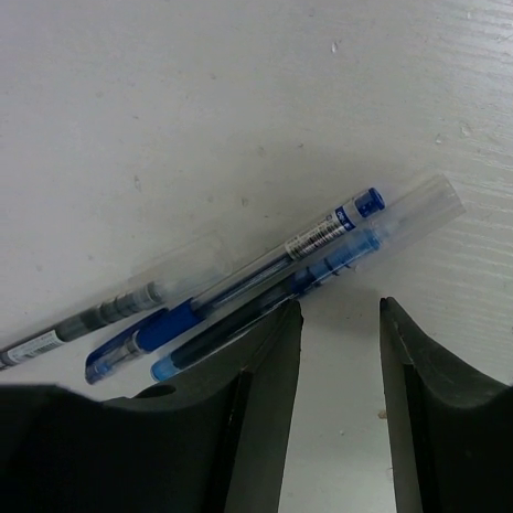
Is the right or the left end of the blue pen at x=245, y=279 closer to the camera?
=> The right end
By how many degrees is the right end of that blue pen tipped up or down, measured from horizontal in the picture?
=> Up by 31°
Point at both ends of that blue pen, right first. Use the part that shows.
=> x=382, y=197 and x=84, y=376
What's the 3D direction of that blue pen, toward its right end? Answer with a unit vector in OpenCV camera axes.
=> [0.77, -0.48, -0.43]
